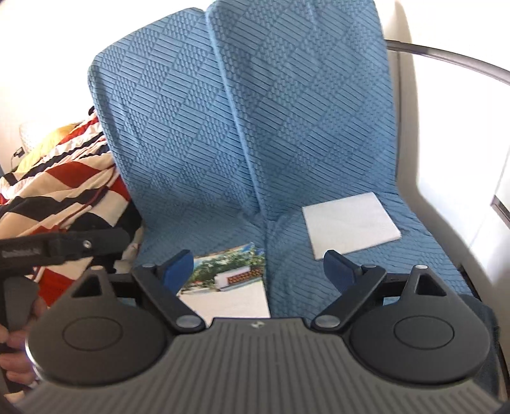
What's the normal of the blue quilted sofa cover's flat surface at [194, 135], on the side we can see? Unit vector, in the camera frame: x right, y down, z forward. x=-0.09, y=0.57, z=-0.82
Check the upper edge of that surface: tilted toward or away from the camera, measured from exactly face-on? Toward the camera.
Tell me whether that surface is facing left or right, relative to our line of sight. Left.
